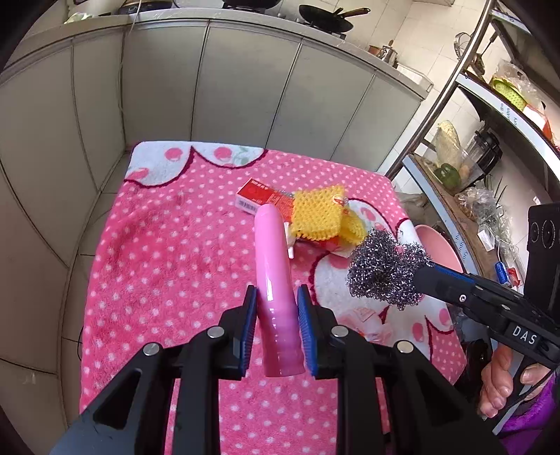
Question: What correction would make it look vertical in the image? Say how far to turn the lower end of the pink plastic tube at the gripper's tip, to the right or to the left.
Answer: Turn it 6 deg to the left

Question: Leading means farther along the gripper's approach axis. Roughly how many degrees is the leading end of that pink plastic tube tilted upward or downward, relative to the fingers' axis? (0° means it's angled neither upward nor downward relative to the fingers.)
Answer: 45 deg upward

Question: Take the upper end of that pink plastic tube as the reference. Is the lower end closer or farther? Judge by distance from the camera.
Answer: Closer

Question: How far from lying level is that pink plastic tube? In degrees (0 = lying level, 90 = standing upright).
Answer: 5 deg

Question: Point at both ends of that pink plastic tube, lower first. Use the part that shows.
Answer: <285, 376> and <266, 204>

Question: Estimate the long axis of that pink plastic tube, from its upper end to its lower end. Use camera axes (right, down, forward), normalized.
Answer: (0.11, 0.84, -0.53)

